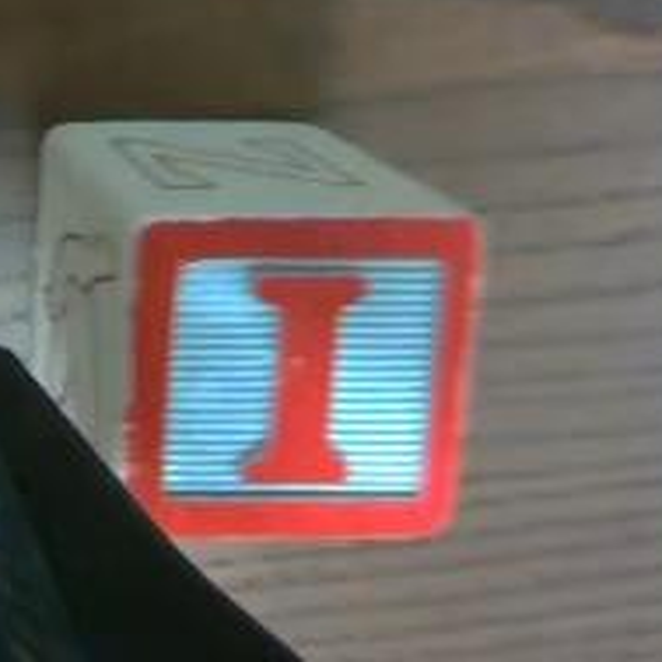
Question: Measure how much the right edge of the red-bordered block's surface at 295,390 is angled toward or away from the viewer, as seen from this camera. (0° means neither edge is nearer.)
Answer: 25° away

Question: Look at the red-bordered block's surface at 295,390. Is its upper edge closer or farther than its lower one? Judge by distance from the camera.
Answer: closer

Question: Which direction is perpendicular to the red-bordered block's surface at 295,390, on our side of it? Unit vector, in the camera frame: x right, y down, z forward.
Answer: (0.42, 0.39, -0.82)

